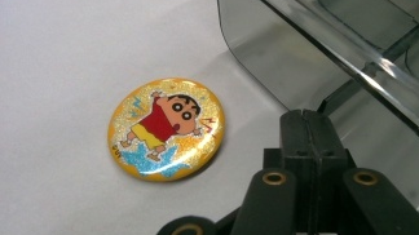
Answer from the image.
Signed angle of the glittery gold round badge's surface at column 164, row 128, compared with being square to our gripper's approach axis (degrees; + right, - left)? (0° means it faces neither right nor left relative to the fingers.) 7
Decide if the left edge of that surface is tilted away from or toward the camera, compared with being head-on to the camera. away
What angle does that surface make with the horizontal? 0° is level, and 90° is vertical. 2 deg
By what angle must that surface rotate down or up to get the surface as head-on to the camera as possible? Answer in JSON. {"turn": "down", "degrees": 25}
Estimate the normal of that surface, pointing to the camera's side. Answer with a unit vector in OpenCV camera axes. [-0.11, -0.45, -0.89]
